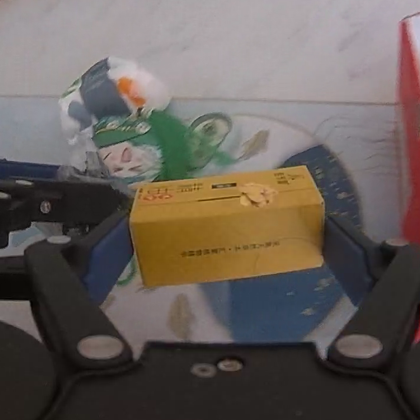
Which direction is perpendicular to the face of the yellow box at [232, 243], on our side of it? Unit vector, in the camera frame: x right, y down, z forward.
[0.06, 0.37, -0.93]
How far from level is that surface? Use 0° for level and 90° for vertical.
59°
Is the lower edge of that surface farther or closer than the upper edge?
farther
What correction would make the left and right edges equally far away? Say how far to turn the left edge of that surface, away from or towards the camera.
turn it away from the camera by 7°
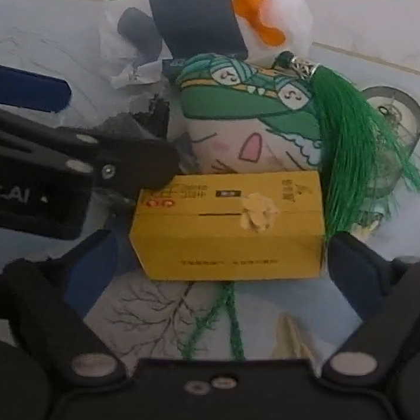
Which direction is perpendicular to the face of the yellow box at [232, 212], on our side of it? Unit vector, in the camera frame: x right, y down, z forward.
[-0.15, -0.56, -0.82]
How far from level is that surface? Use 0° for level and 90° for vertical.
8°
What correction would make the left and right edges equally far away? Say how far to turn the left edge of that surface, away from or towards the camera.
turn it towards the camera by 7°
